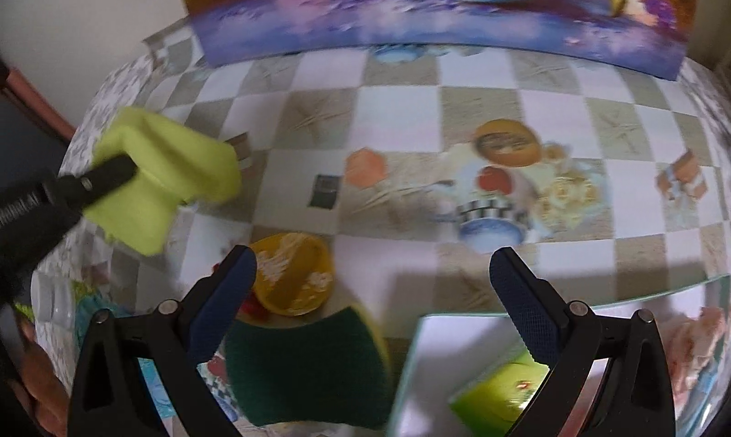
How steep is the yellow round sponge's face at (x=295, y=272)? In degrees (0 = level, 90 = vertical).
2 degrees.
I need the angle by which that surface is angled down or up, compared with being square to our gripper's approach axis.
Up by 41 degrees.
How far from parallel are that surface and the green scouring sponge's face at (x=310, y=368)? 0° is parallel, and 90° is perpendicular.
2 degrees.
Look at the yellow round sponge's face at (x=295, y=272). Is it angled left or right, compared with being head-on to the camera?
Left.
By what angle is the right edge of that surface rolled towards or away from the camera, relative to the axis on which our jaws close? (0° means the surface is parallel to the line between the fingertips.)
Towards by 9 degrees.
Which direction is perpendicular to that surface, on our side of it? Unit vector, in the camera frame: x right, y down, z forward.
(-0.17, -0.27, -0.95)
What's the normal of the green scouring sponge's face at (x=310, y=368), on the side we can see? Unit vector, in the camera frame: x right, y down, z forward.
(-0.20, -0.24, -0.95)
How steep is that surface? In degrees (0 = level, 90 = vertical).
1 degree.
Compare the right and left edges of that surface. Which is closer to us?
Right.
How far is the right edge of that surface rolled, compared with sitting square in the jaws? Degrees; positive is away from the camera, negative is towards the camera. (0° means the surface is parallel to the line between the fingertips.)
-11
